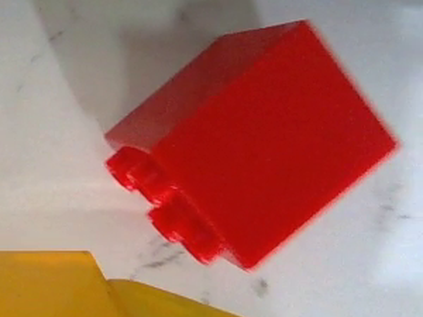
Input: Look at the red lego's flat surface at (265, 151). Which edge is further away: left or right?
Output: The right edge
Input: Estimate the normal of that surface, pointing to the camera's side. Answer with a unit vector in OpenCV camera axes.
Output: (0.41, 0.12, -0.91)
